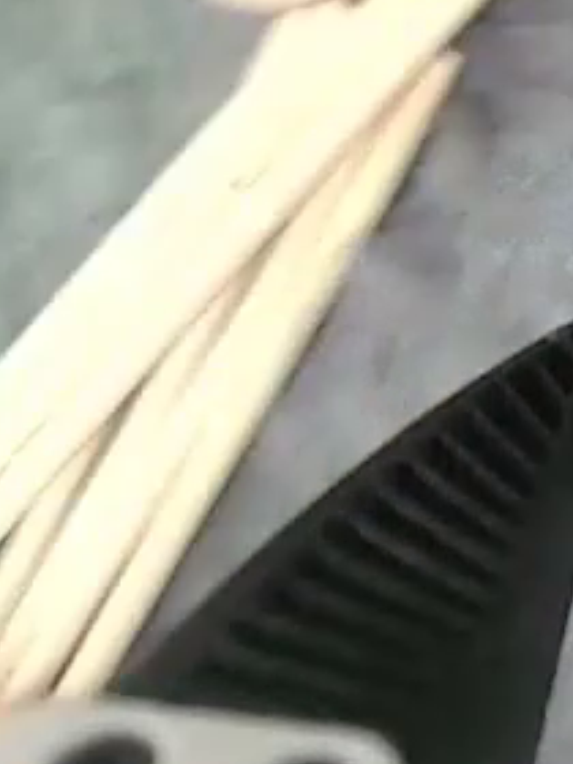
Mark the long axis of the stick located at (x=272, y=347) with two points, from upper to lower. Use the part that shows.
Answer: (x=442, y=50) and (x=73, y=698)
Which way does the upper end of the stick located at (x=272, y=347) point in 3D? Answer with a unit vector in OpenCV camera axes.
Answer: [0.40, -0.77, -0.50]
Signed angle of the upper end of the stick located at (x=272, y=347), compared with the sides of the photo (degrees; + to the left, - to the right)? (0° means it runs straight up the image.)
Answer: -30
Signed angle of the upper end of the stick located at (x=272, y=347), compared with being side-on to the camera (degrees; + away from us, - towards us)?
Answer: -31
